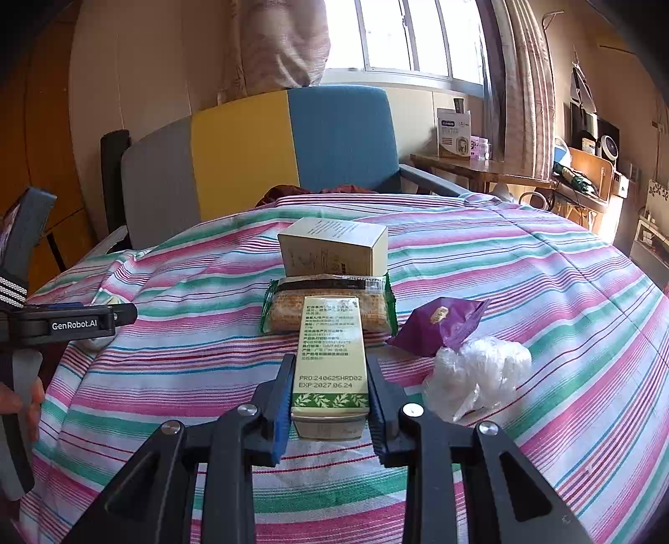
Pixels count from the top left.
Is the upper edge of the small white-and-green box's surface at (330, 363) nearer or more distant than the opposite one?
more distant
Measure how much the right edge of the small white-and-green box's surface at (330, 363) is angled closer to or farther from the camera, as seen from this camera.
0 deg
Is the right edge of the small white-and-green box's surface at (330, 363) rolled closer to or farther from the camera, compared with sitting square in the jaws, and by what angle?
closer by 1 deg
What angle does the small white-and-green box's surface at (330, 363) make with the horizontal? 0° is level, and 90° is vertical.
6 deg
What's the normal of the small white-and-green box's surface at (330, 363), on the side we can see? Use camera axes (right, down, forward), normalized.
x=0.01, y=-0.83, z=-0.56
